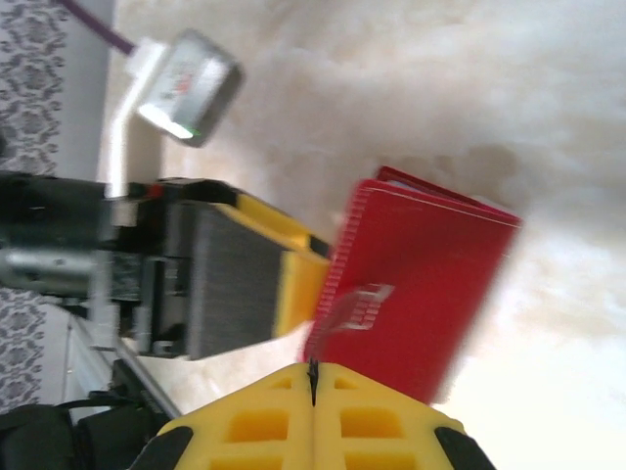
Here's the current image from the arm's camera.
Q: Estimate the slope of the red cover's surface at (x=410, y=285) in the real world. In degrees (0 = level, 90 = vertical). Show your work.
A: Normal (right, down, forward): [0.22, 0.31, -0.92]
Up: [-0.68, -0.01, -0.73]
Result: 59 deg
